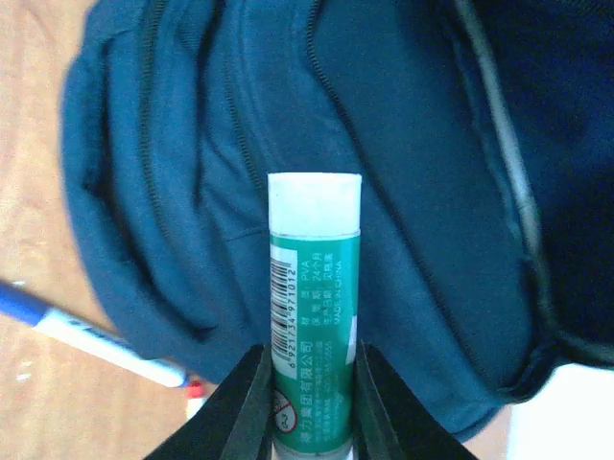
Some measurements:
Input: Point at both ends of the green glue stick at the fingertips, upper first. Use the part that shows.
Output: (314, 173) and (315, 459)
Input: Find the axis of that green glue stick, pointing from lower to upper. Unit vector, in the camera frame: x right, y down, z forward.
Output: (-0.01, -0.99, -0.15)
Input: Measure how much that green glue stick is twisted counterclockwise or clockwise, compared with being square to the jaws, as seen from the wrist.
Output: CCW by 1 deg.
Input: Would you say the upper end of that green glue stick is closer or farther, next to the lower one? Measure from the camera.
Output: Closer.
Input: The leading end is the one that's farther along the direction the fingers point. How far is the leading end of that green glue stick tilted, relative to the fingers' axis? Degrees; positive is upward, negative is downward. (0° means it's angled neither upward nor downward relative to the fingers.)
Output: 73
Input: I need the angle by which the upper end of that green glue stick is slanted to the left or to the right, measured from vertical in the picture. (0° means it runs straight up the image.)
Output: 0 deg.
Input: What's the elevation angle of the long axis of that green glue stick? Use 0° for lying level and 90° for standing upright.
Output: 1 deg.
